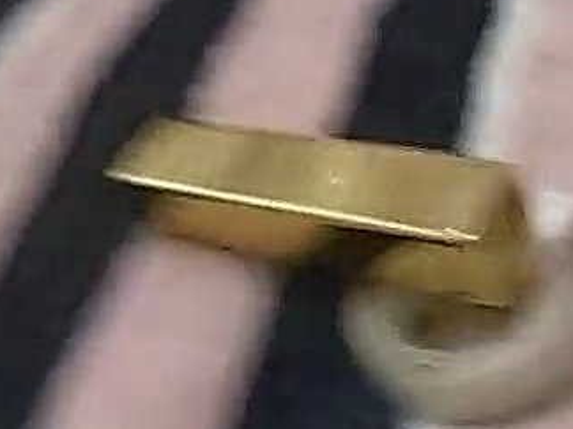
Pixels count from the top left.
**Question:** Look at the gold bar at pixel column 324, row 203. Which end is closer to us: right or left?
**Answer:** Right.

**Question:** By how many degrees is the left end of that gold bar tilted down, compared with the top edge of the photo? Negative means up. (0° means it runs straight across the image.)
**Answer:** -12

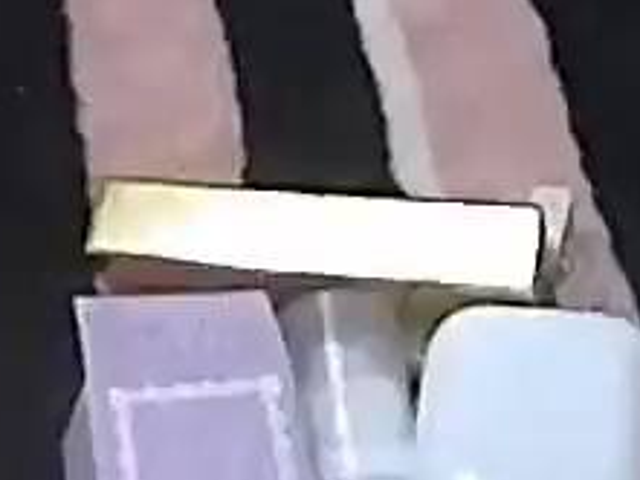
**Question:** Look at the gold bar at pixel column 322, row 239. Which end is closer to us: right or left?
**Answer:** Right.

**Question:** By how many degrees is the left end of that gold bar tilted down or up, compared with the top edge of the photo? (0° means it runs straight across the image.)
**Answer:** 5° up.

